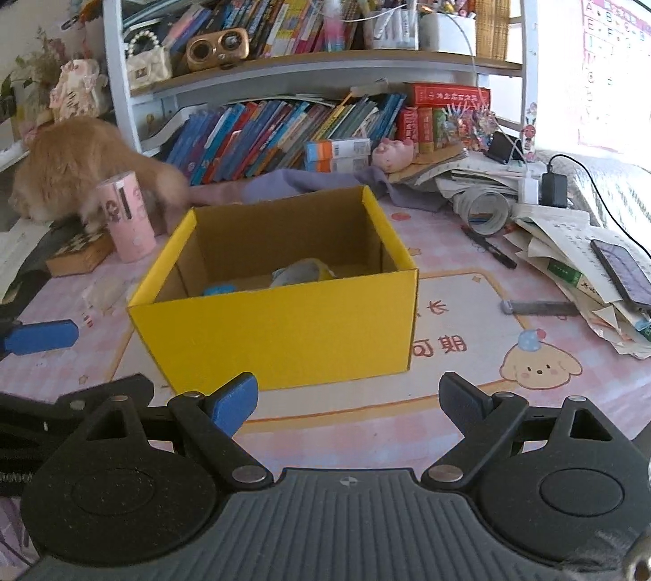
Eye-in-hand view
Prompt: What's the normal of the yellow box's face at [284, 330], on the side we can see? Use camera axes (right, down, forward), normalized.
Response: (0.09, 0.58, -0.81)

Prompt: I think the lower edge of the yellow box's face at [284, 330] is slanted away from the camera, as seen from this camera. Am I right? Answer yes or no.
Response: Yes

